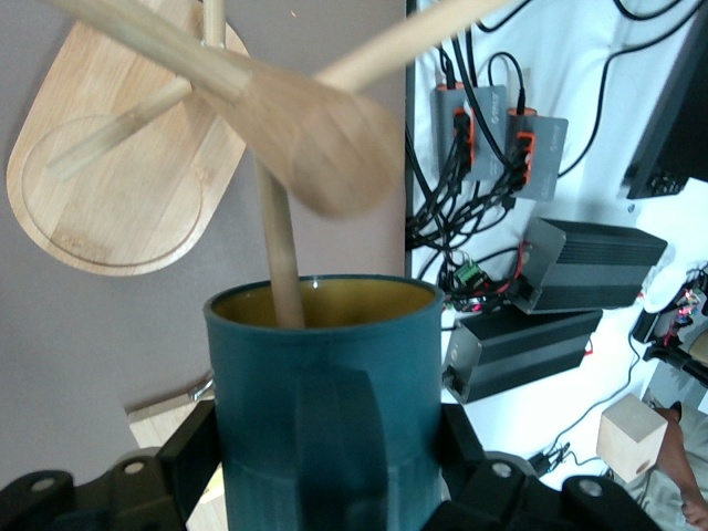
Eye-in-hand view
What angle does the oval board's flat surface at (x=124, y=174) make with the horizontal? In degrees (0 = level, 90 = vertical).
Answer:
1 degree
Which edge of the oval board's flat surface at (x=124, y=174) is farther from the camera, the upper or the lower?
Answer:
lower
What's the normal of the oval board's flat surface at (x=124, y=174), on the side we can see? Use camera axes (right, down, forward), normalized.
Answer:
[0.41, 0.46, -0.79]
